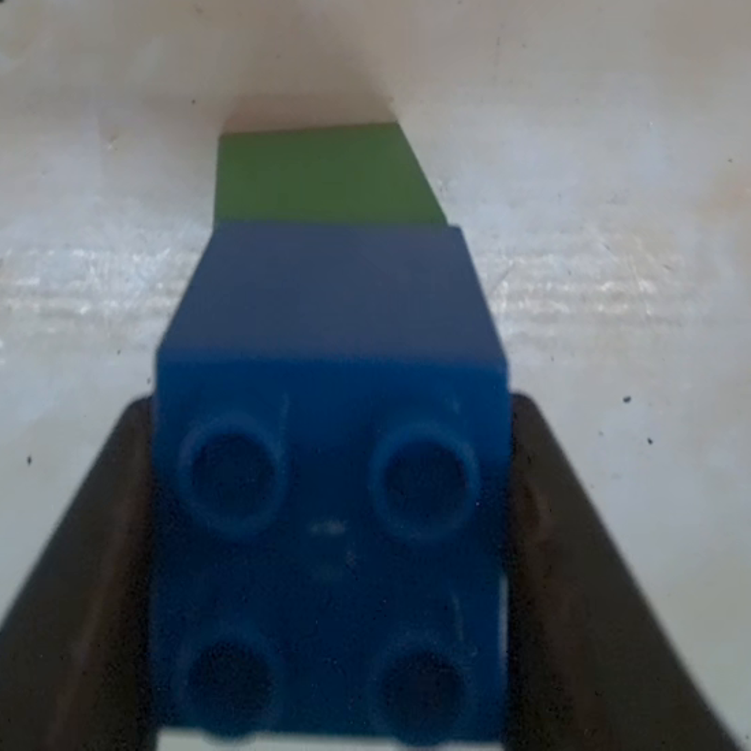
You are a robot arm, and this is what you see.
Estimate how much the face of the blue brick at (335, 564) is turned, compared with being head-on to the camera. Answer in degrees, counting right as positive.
0
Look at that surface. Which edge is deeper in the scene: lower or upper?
Lower.
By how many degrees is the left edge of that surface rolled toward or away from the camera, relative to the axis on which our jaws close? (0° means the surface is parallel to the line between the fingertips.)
0 deg.
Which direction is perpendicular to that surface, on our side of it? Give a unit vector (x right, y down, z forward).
x=0.05, y=0.33, z=-0.94
